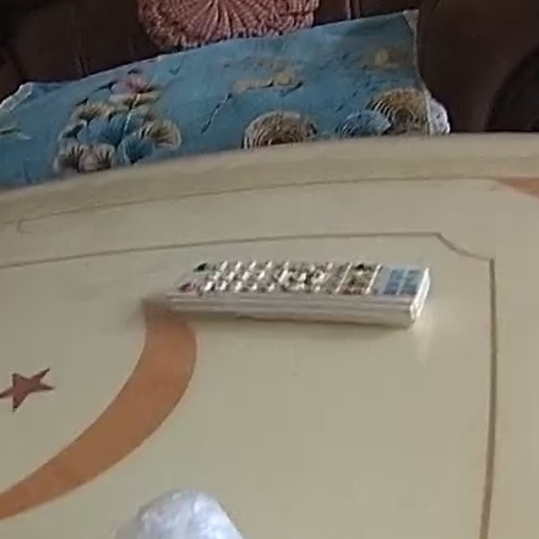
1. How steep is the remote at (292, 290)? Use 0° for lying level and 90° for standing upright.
0°
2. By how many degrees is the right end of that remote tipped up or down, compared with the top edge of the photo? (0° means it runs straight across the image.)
down by 1°
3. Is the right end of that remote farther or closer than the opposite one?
closer
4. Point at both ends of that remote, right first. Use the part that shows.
(430, 296) and (153, 290)
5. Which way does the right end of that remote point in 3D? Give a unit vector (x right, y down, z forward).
(0.92, -0.02, -0.38)
